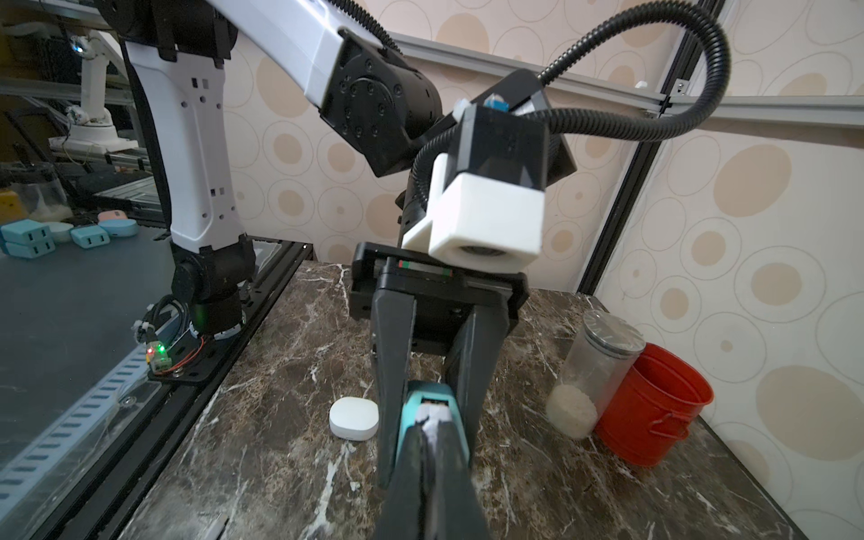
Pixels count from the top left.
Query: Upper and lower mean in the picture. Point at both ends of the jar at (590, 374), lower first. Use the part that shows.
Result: (565, 434) and (615, 316)
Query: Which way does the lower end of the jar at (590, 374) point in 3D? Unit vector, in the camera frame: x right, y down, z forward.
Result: (-0.11, 0.89, 0.44)
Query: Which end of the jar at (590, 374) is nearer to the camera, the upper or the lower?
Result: the upper end
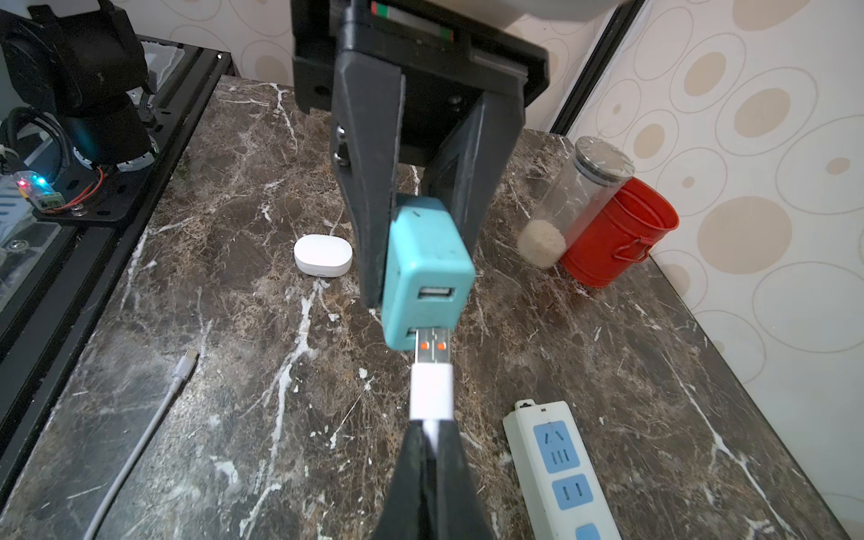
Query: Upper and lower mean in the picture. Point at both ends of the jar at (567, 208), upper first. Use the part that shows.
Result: (611, 144) and (529, 262)
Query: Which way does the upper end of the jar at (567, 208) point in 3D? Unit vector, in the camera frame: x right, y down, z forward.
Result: (0.22, -0.61, -0.76)
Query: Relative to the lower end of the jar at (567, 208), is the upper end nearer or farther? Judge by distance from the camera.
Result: nearer
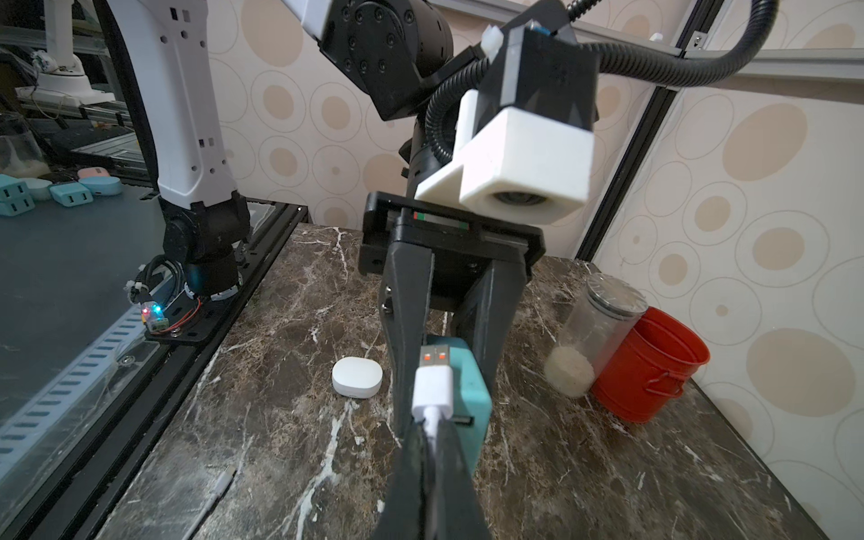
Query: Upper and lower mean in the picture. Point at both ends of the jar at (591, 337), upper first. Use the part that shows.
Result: (625, 282) and (557, 390)
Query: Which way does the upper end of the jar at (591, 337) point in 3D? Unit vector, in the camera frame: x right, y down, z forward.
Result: (0.19, -0.81, -0.55)
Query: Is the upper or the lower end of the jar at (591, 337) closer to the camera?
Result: the upper end
